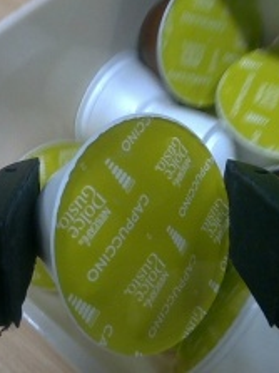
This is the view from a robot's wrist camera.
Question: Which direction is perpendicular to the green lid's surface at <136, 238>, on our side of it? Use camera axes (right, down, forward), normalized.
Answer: [0.46, -0.01, -0.89]

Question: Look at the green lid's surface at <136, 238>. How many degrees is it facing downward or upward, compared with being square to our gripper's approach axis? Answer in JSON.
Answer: {"direction": "up", "degrees": 21}

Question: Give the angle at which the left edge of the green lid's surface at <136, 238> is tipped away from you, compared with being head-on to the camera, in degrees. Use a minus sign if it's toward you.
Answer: -27

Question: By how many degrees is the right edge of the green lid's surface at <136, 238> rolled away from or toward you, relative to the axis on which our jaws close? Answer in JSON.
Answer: {"direction": "away", "degrees": 20}

